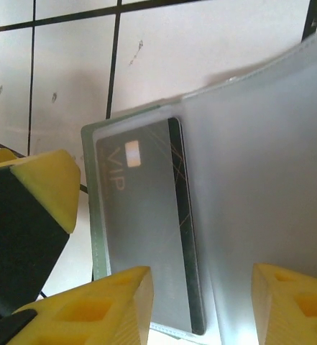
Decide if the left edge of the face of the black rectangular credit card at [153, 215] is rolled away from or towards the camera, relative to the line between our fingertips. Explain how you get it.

Normal (right, down, forward): (-0.70, 0.06, -0.71)
Line between the fingertips: (0.99, -0.02, -0.14)
Result: away

